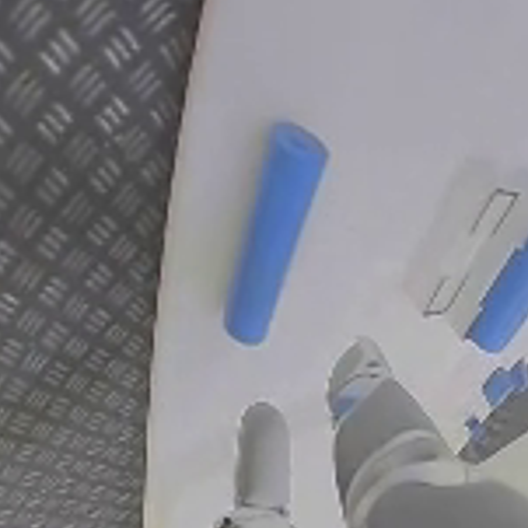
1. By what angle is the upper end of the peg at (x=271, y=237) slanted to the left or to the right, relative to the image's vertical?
To the right by 16°.
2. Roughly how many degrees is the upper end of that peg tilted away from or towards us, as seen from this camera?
Towards us by 29°.
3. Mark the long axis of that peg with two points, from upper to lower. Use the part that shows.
(x=303, y=128) and (x=242, y=344)
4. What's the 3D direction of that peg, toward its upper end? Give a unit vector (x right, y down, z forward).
x=0.27, y=-0.81, z=-0.51
